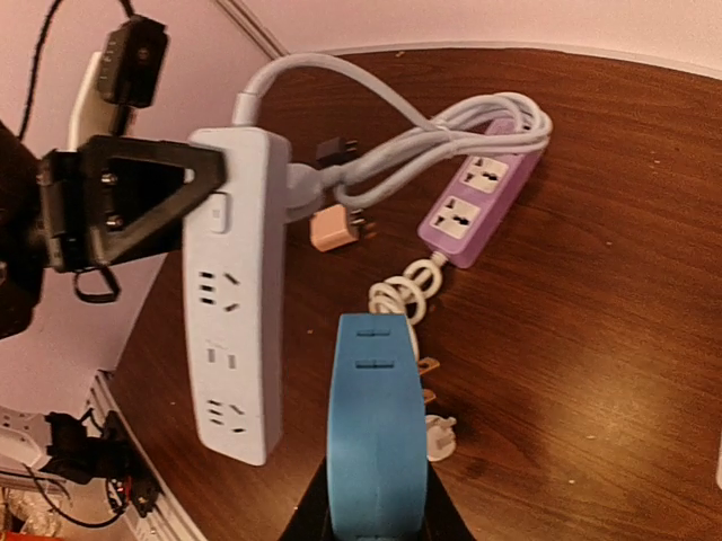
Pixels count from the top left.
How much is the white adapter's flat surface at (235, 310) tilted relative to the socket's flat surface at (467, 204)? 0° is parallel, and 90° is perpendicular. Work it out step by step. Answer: Normal (right, down, forward): x=-0.20, y=0.20, z=-0.96
Other normal: x=-0.49, y=-0.36, z=-0.79
Result: 38 deg
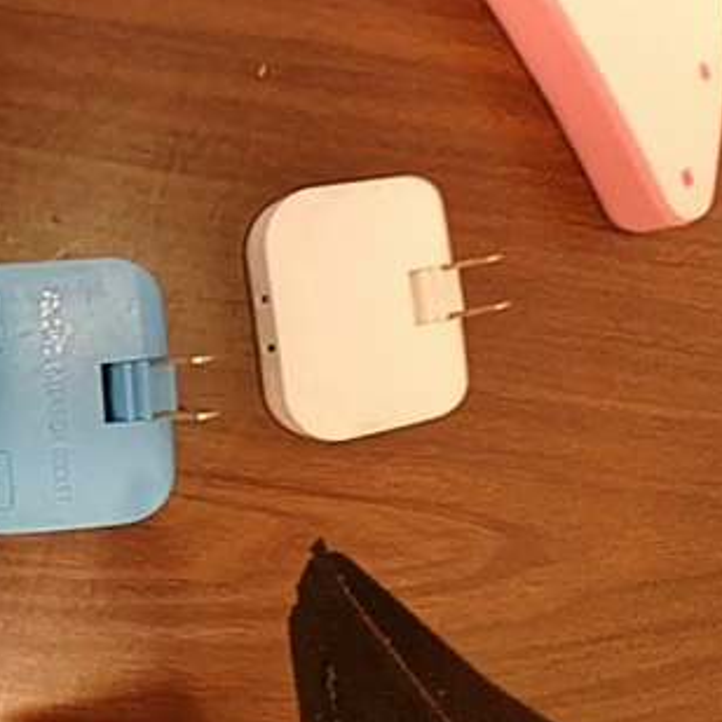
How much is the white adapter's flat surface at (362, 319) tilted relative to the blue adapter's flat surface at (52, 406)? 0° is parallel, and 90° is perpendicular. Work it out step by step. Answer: Normal (right, down, forward): x=0.43, y=0.02, z=-0.90
Other normal: x=0.44, y=0.02, z=-0.90
Result: 0 deg
